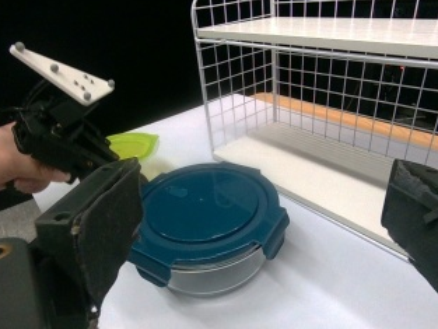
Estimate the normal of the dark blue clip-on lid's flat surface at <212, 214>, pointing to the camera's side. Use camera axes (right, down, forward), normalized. x=-0.05, y=-0.84, z=-0.55
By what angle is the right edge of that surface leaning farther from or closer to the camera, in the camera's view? Closer by 5°.
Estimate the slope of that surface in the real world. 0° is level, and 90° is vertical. 3°.
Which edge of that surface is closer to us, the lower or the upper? Lower.
